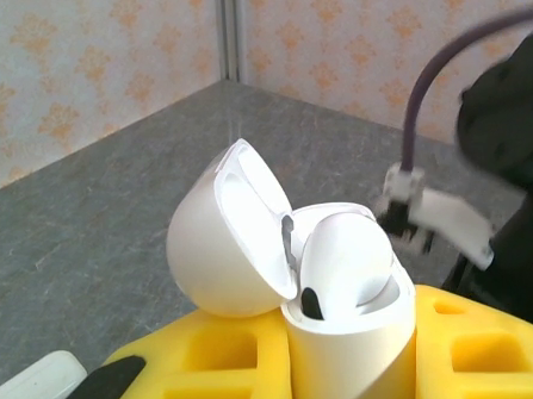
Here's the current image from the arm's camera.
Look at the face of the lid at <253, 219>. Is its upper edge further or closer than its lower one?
Further.
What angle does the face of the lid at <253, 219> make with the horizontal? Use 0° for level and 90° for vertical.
58°.
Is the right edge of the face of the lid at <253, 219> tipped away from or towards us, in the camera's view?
Away from us.
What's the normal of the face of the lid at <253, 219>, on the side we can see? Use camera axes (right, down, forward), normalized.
(0.82, -0.52, -0.23)
